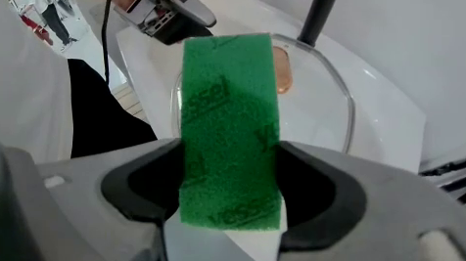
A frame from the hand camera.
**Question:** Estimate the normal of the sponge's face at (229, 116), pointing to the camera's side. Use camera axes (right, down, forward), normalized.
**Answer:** x=-0.01, y=0.19, z=-0.98

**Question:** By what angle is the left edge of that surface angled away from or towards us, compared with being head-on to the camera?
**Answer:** away by 2°

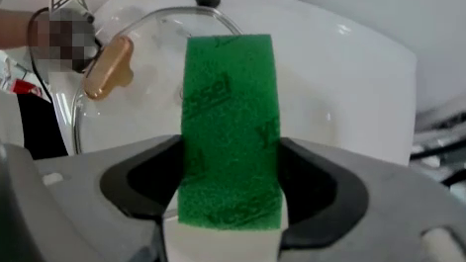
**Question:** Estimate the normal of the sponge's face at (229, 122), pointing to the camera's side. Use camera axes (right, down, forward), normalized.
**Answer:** x=-0.05, y=0.10, z=-0.99

